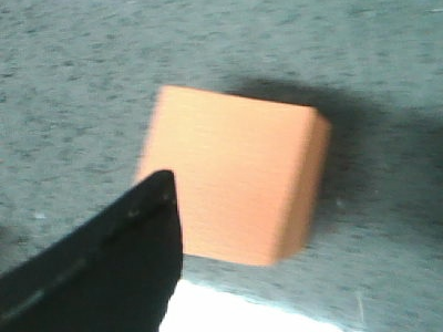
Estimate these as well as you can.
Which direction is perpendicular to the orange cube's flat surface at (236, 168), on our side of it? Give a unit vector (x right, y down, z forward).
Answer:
[-0.30, -0.04, -0.95]
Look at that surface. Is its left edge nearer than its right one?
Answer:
no
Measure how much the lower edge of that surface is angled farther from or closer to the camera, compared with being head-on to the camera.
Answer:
2 deg closer
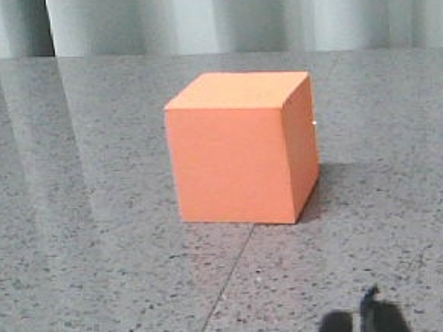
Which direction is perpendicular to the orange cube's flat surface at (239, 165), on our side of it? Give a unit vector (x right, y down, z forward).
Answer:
[-0.29, 0.39, -0.87]
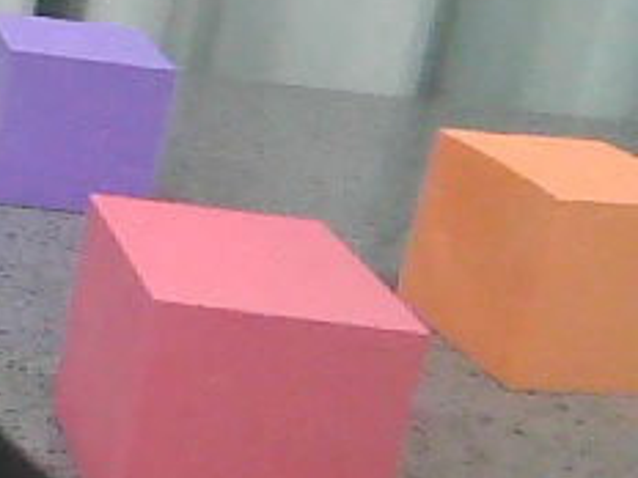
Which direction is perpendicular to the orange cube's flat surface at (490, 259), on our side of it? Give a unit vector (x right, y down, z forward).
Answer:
[-0.84, -0.06, -0.54]
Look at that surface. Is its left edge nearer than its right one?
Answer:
no
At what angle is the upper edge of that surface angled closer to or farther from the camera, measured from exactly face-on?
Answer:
4 deg farther
